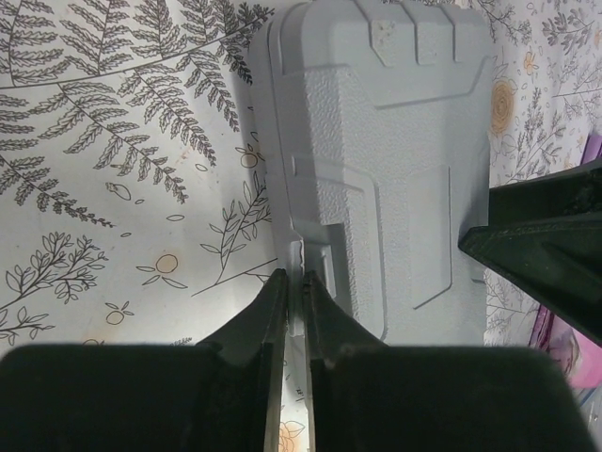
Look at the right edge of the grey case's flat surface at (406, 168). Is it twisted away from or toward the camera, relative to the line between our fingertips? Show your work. Normal (right, down, forward): x=0.57, y=0.17, z=-0.81
Line between the fingertips: x=1.00, y=0.00, z=0.00
Result: Away.
